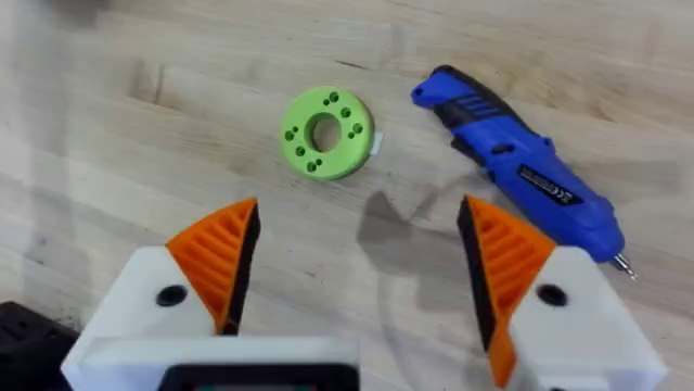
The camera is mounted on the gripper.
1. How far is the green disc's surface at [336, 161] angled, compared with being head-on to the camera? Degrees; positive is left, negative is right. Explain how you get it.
Normal (right, down, forward): x=-0.28, y=0.00, z=-0.96
Result: 18
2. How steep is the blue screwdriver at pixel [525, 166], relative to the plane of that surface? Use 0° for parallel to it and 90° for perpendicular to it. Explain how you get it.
Ends: left [430, 72]; right [637, 277]
Axis, right to left (right, down, forward): x=-0.65, y=-0.74, z=0.18
Other normal: x=-0.28, y=0.00, z=-0.96
Result: 0 degrees
